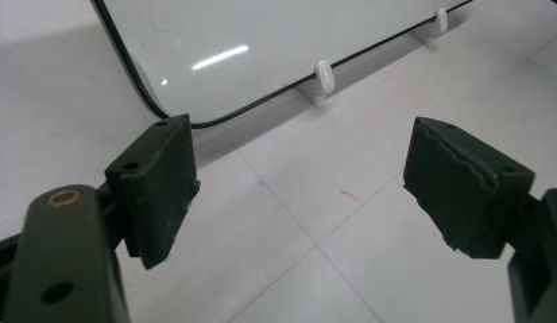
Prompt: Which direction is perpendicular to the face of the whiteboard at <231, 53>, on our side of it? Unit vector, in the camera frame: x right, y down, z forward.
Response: (0.61, 0.23, -0.76)

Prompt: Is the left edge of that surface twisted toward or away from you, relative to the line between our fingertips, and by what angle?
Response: 38° toward

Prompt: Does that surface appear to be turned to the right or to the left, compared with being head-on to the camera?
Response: Right

